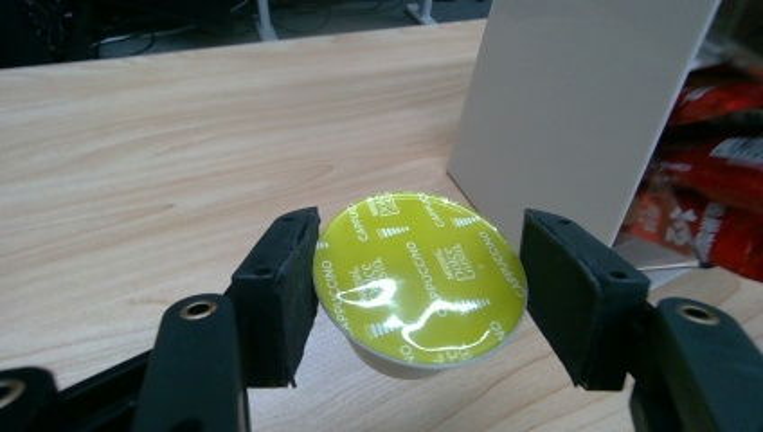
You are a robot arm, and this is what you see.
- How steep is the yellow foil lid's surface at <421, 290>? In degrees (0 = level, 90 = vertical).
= 4 degrees
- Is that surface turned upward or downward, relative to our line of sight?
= up
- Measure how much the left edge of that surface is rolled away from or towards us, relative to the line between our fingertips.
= 4 degrees towards
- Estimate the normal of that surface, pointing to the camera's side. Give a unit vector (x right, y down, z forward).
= [0.07, -0.68, -0.73]
